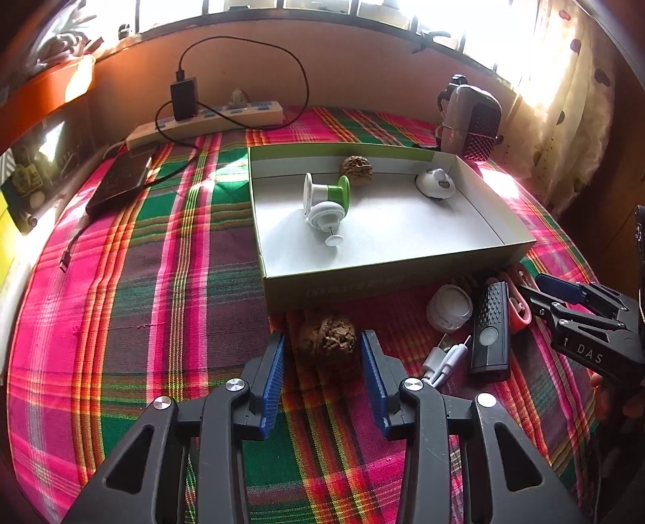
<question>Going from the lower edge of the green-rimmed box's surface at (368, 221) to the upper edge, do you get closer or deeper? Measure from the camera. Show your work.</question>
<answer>Normal (right, down, forward): [0.12, -0.63, -0.77]
Result: deeper</answer>
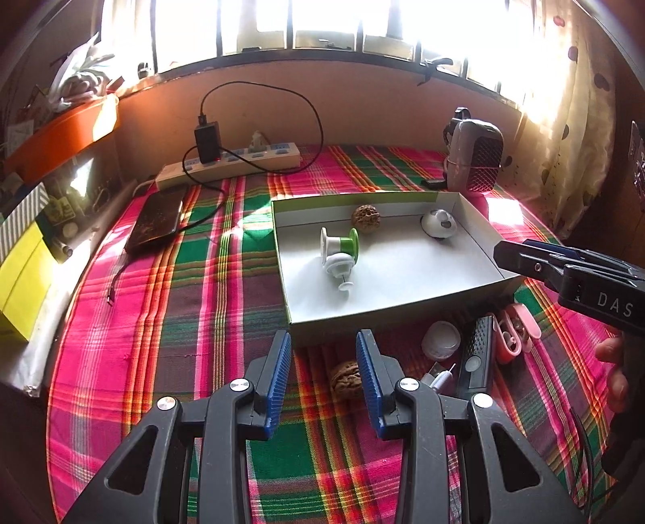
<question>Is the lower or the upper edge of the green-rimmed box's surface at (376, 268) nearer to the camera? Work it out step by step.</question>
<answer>Normal (right, down, forward): [0.04, -0.70, -0.71]
Result: lower</answer>
